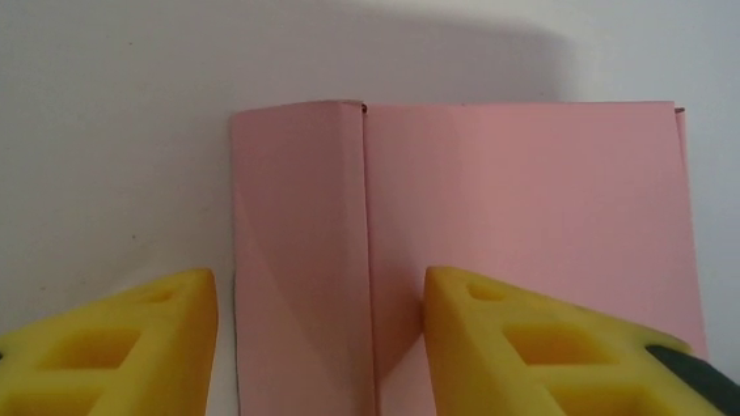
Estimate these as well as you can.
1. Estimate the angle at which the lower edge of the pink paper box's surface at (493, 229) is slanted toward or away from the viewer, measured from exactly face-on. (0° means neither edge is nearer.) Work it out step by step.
Normal (right, down, forward): x=0.64, y=0.05, z=-0.76
Result: away from the viewer by 6 degrees
